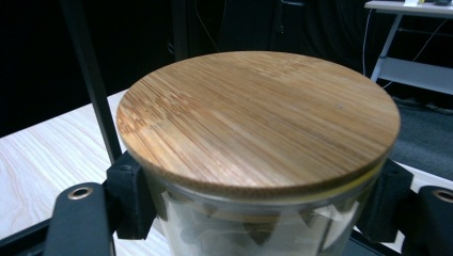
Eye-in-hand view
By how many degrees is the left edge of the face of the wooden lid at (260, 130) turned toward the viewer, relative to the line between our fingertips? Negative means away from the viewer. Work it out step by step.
Normal (right, down, forward): (-0.04, -0.80, -0.60)
Line between the fingertips: (1.00, 0.01, 0.01)
Result: -3

